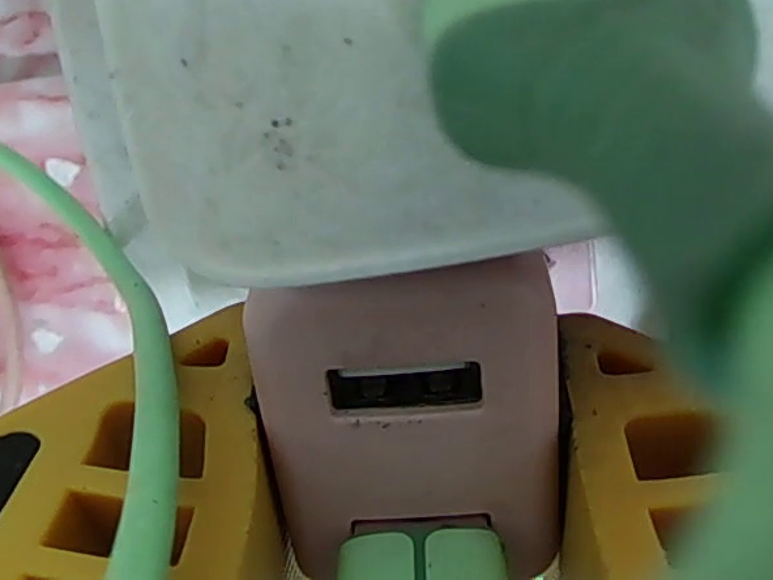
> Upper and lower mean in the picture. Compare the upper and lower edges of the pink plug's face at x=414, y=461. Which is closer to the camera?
The upper edge
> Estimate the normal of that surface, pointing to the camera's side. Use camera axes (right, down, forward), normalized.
[-0.02, 0.46, -0.89]
